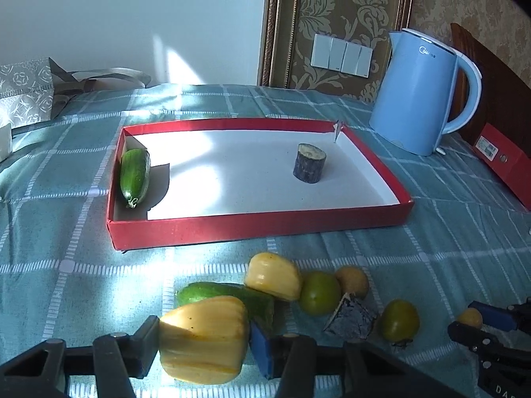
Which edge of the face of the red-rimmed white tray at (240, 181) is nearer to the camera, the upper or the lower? The lower edge.
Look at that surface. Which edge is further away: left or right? The right edge.
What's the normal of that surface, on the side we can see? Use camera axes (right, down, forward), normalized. [0.18, -0.76, -0.63]
